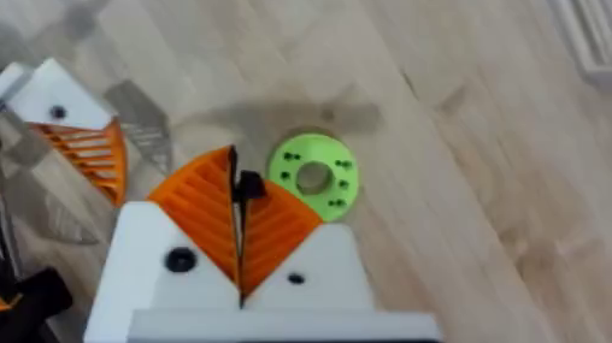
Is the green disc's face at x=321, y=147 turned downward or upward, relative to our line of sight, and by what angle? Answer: 6 degrees downward
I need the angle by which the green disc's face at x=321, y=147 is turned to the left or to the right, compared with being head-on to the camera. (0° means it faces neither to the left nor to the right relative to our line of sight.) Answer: 10 degrees to the right
